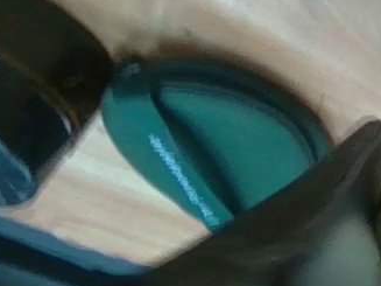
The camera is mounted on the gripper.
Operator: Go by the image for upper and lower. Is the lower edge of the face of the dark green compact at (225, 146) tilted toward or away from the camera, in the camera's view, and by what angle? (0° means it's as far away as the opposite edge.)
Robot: away by 43°
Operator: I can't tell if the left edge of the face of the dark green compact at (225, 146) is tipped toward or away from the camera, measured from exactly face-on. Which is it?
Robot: away
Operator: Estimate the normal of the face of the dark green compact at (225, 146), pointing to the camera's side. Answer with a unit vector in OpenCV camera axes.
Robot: x=-0.21, y=0.66, z=-0.72
